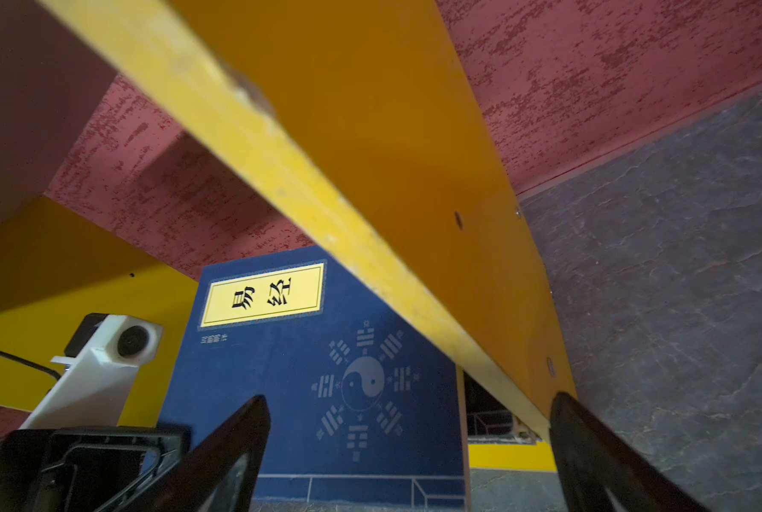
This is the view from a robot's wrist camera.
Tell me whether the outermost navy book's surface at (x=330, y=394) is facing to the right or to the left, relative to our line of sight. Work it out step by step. Normal (right, down, forward): x=-0.40, y=-0.48, z=-0.78
Result: to the left
